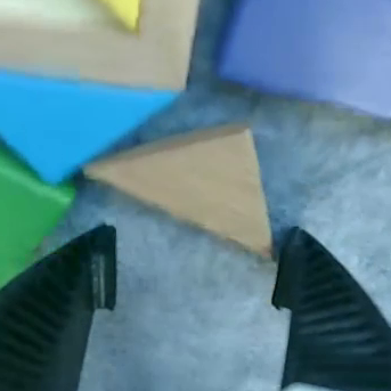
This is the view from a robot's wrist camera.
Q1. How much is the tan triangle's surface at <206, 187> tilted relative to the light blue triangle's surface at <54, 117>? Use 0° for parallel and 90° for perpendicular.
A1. 3°

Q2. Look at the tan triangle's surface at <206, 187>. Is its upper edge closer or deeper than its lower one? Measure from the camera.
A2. closer

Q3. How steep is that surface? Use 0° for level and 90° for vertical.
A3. 2°

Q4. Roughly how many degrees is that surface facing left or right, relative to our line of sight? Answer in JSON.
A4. {"direction": "right", "degrees": 7}

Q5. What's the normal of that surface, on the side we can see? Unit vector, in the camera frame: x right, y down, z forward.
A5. [0.09, 0.54, -0.84]

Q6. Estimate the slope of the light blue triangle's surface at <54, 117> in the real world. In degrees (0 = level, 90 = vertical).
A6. 2°

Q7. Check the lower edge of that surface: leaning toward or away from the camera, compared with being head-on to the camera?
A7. away

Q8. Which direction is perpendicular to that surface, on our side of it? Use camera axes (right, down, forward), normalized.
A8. [0.09, 0.50, -0.86]

